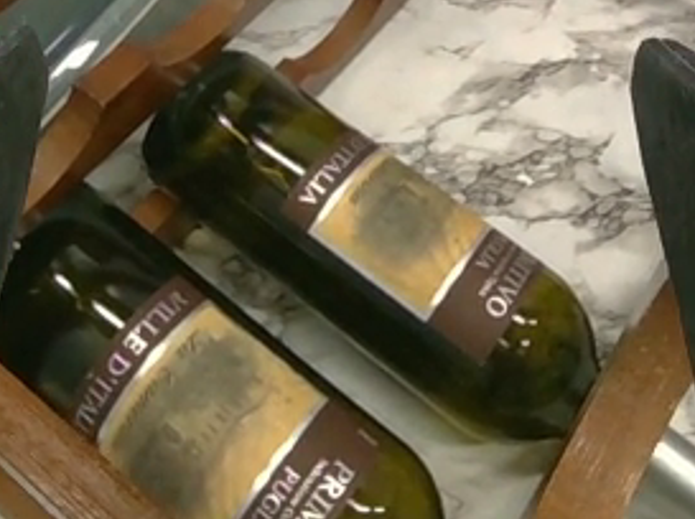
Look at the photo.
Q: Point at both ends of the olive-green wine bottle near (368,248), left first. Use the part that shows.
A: (173,97) and (579,410)
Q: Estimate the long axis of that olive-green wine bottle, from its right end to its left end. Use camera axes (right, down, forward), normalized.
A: x=-0.79, y=-0.59, z=0.16
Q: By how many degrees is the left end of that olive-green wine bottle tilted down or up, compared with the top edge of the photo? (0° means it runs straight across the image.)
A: 38 degrees up.
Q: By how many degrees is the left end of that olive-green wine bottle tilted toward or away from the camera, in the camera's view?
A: 9 degrees away.
